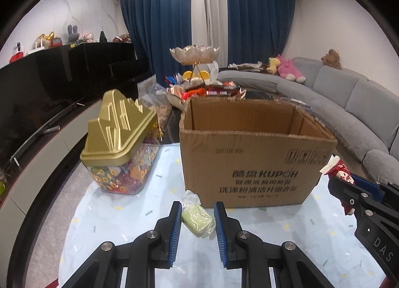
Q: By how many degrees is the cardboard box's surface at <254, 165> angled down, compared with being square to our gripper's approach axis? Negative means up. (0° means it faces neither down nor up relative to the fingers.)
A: 27
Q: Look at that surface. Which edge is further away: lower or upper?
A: lower
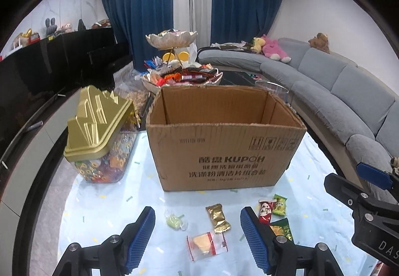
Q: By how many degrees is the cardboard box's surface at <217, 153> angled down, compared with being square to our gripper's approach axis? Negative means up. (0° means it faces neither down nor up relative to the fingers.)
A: 36
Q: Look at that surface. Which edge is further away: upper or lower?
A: lower
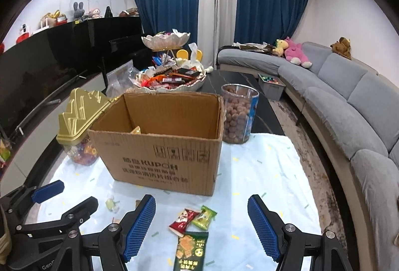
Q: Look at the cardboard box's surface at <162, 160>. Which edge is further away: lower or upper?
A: lower
